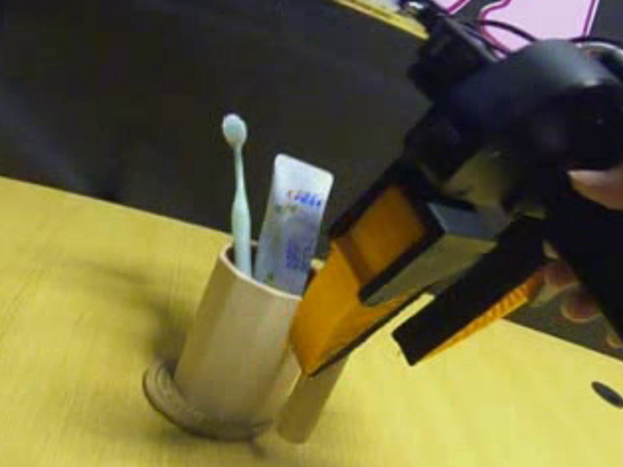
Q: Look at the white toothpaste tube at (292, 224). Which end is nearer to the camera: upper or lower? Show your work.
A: Ends: upper (307, 159); lower (276, 289)
Axis, lower to upper (right, down, forward): [0.22, -0.96, 0.15]
Result: lower
